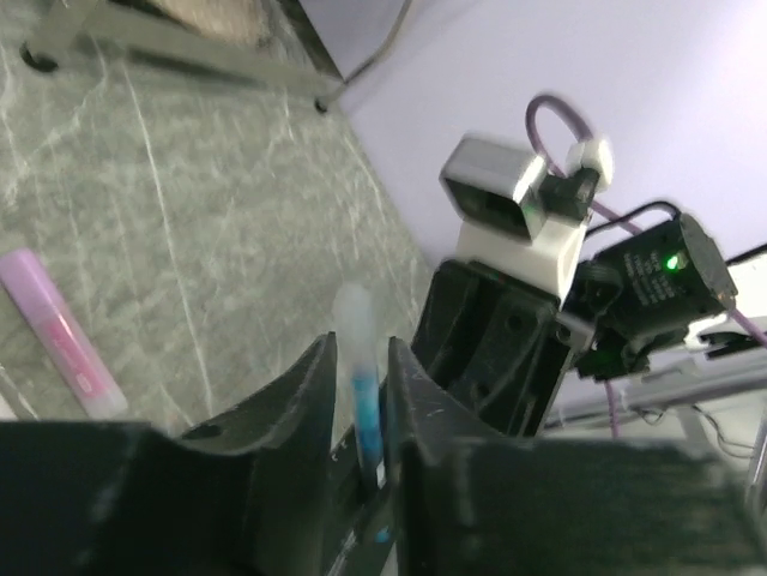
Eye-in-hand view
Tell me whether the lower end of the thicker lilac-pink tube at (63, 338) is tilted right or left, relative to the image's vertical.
right
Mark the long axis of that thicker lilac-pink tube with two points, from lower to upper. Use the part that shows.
(111, 418) and (11, 252)
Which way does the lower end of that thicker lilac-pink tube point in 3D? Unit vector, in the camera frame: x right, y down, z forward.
x=0.45, y=0.89, z=0.11
